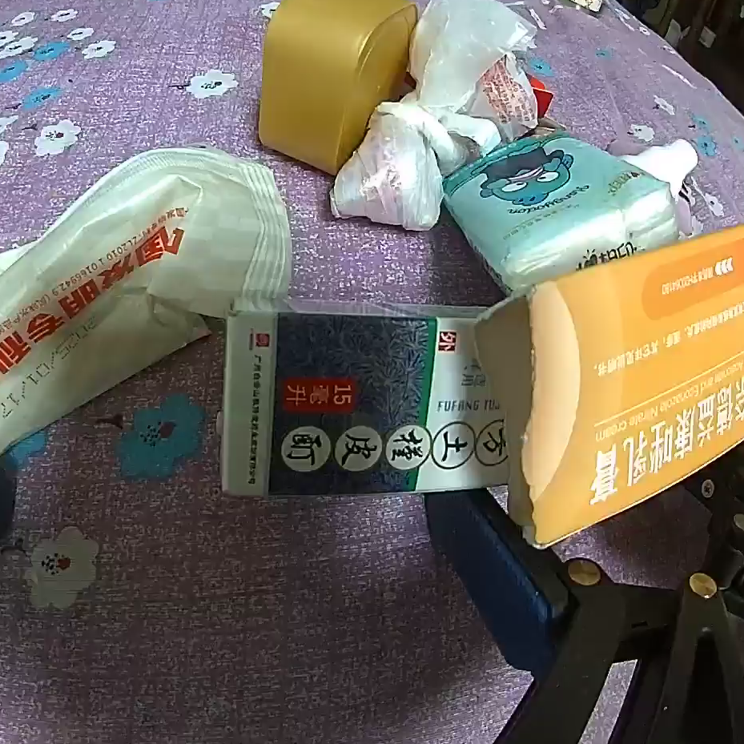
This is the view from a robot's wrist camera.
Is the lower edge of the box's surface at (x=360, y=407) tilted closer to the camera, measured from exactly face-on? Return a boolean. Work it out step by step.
Normal (right, down, forward): (0.23, 0.15, -0.96)
Result: False
